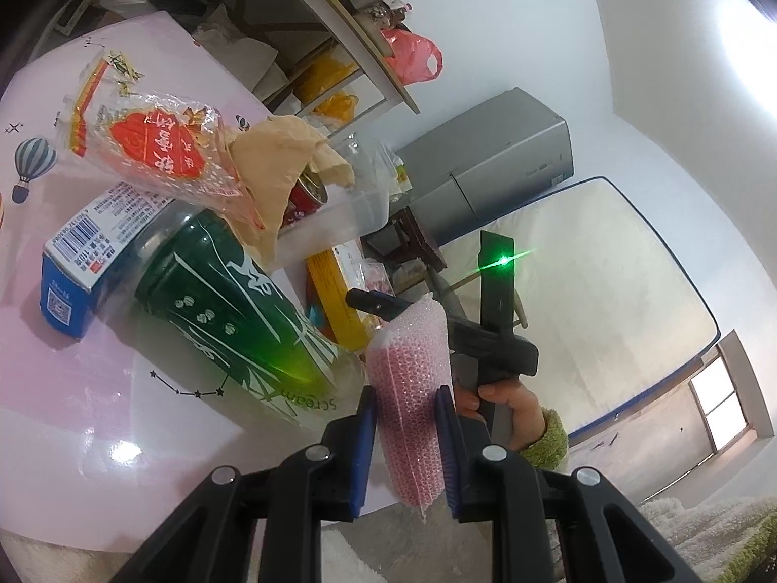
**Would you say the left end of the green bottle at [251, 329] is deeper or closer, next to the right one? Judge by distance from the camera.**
closer

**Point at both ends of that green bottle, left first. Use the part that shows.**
[164, 233] and [349, 416]

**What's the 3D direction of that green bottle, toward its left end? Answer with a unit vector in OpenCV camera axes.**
x=-0.53, y=-0.72, z=-0.46

